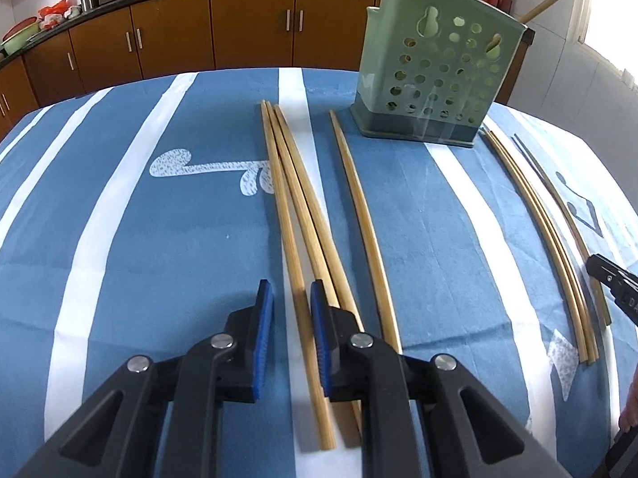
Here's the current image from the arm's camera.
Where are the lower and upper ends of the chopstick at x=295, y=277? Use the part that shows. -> x=328, y=450 and x=263, y=101
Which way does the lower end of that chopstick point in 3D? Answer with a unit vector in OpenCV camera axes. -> x=0.21, y=0.83, z=-0.52
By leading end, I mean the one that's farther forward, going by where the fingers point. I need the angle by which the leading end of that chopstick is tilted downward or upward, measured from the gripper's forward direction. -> 38° up
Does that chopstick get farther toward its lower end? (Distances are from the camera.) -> no
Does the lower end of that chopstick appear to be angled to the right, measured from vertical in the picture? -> yes
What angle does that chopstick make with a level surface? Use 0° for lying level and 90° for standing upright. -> 1°
